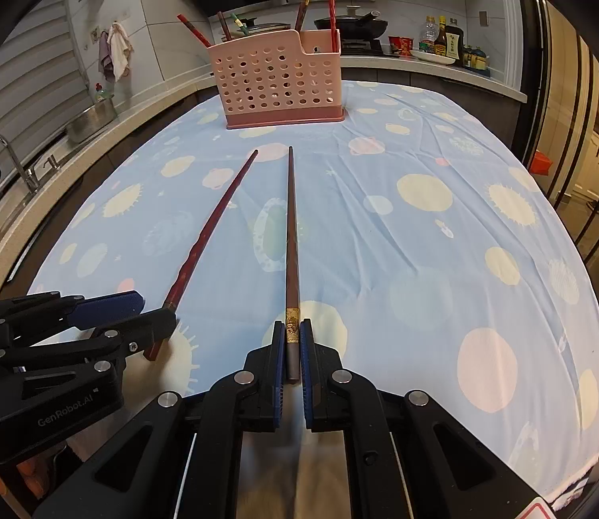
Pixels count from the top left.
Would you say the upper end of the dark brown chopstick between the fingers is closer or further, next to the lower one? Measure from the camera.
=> further
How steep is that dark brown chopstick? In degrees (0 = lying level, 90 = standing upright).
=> 2 degrees
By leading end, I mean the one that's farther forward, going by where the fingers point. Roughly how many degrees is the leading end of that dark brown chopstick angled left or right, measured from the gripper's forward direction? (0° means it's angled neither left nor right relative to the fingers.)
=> left by 1 degree
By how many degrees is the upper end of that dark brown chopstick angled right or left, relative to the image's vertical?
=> 0 degrees
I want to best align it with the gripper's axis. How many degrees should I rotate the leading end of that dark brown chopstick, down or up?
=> turn it down by 36 degrees
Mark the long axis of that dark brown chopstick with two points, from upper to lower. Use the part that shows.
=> column 291, row 146 and column 293, row 383
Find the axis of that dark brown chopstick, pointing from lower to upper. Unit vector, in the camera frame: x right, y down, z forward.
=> (-0.03, -0.75, 0.66)
